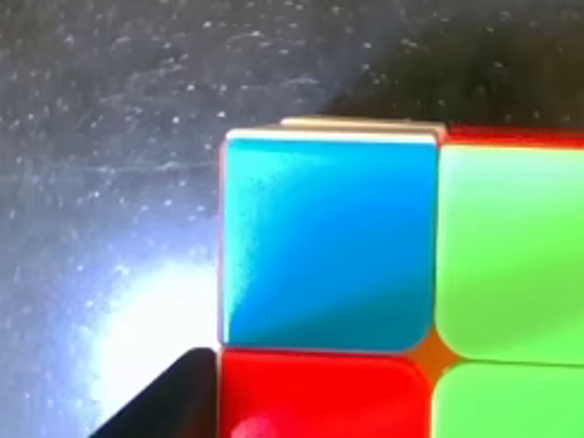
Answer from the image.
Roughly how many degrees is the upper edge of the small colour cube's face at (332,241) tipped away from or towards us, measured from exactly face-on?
towards by 9°
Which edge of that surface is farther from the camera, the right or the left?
left
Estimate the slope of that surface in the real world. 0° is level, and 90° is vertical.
3°
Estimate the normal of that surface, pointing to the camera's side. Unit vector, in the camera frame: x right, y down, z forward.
[-0.20, 0.12, -0.97]
